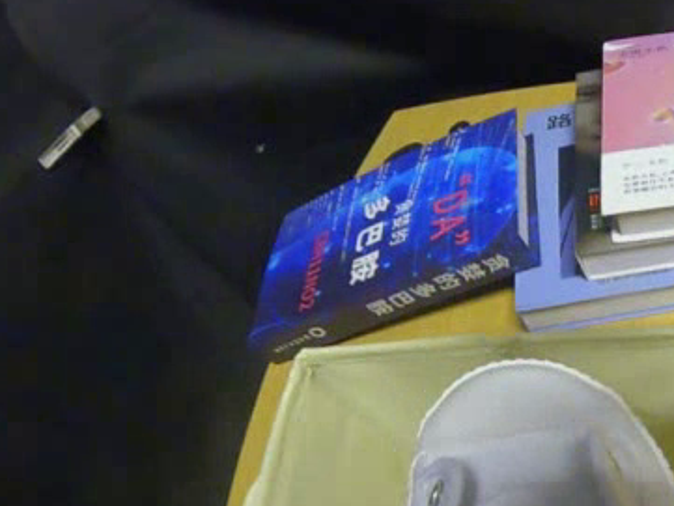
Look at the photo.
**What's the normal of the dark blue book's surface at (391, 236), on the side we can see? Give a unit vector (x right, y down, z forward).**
x=-0.65, y=-0.54, z=-0.53

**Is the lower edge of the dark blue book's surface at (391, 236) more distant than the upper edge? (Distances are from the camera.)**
no

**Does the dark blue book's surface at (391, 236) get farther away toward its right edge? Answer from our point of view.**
no

